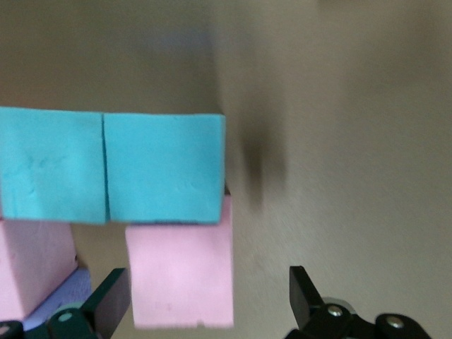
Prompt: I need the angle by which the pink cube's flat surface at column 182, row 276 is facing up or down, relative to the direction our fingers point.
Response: Down by 3 deg.

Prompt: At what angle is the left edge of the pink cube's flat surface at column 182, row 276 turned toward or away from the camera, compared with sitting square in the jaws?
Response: Away from the camera by 1 deg.

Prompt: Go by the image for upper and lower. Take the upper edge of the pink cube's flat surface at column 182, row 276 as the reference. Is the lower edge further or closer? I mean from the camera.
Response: Further.

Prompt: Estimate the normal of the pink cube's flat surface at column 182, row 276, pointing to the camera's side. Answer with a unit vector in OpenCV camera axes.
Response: [-0.01, 0.16, -0.99]

